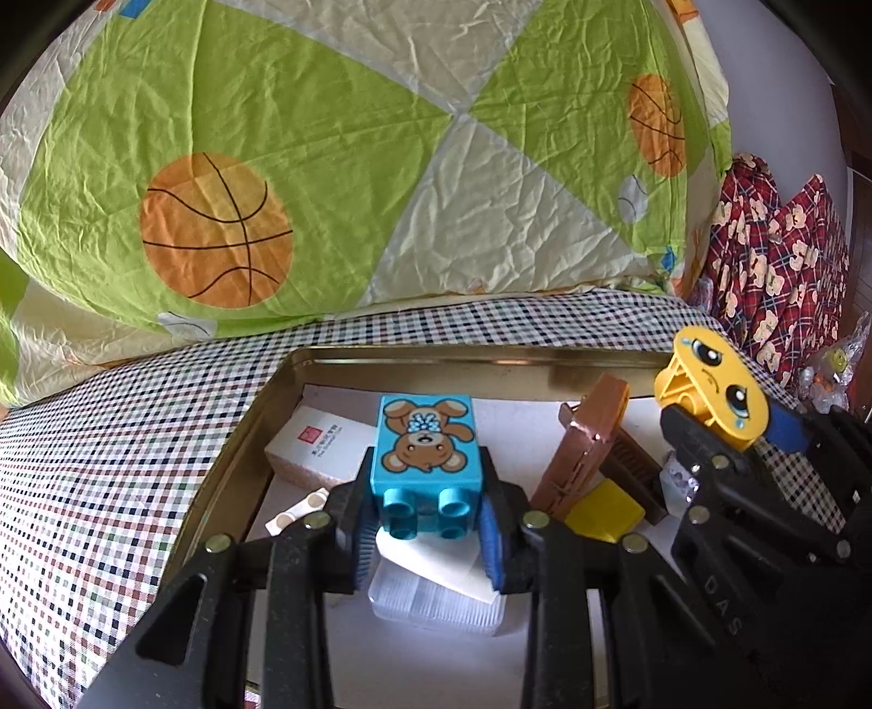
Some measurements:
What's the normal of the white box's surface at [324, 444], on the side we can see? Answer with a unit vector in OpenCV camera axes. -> [0.00, -0.83, -0.56]
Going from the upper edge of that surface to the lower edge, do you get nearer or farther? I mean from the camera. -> Nearer
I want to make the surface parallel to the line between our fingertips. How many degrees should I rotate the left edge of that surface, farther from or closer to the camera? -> Turn it 2° closer to the camera
